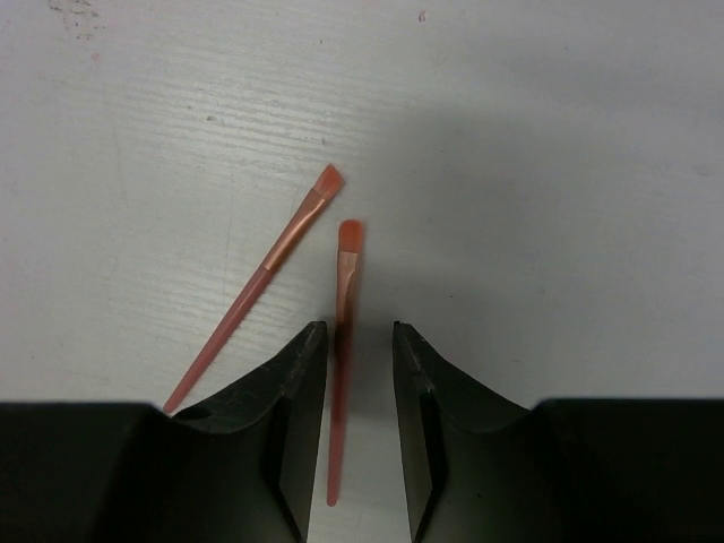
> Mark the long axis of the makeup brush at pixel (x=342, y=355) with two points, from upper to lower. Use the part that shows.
(x=351, y=220) and (x=333, y=506)
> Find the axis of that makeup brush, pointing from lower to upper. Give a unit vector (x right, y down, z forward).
[0.07, -0.97, -0.23]
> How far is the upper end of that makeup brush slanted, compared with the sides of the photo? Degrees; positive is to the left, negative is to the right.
-4
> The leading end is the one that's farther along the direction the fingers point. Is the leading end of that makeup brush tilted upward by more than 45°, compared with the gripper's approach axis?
yes
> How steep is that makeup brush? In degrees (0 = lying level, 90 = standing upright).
0°
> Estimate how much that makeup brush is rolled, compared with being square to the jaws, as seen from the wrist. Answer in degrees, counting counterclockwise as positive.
-5
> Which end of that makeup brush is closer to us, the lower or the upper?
the upper end
